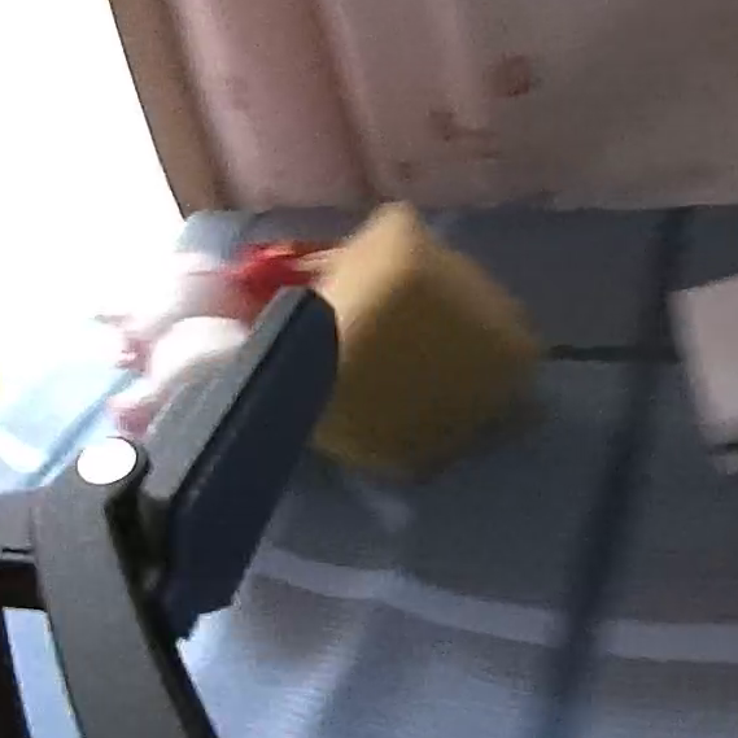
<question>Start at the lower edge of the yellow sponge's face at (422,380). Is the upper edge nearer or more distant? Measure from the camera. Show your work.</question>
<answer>Normal (right, down, forward): x=0.23, y=0.57, z=-0.79
Result: Nearer.</answer>
